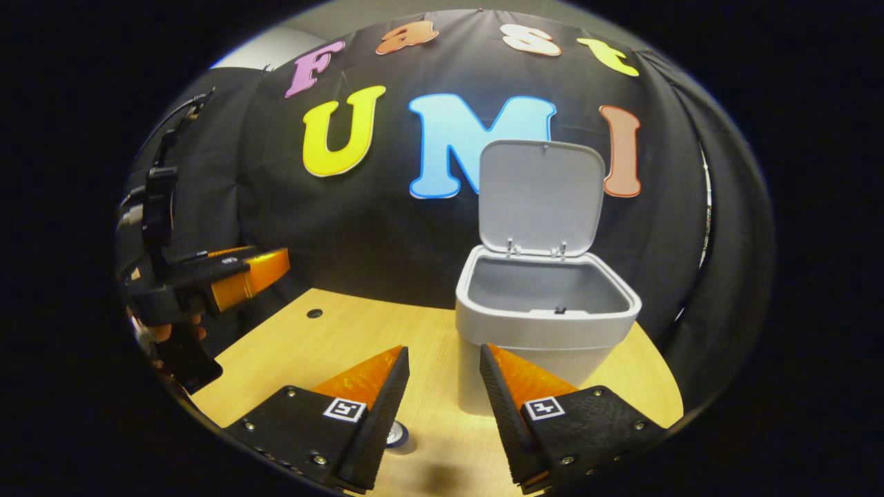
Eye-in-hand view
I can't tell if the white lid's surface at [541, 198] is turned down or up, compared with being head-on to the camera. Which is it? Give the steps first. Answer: Normal (right, down, forward): x=-0.27, y=0.44, z=-0.86
Result: Down
